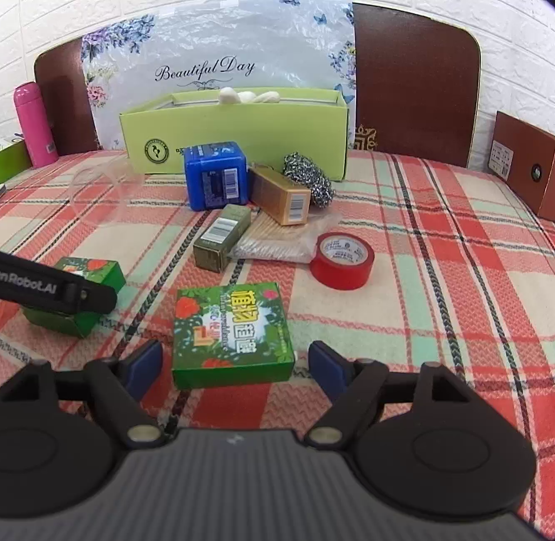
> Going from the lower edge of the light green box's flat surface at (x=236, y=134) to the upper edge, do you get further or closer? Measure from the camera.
closer
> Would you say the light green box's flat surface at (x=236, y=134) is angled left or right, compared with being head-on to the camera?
left
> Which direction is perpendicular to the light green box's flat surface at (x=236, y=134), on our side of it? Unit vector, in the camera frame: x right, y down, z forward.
(-0.16, 0.65, -0.74)
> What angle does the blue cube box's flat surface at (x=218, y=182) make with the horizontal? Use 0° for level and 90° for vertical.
90 degrees
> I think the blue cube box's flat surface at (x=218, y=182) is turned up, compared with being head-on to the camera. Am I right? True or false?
false
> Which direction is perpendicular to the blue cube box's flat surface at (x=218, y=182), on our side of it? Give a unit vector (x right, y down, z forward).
(0.26, 0.62, -0.74)
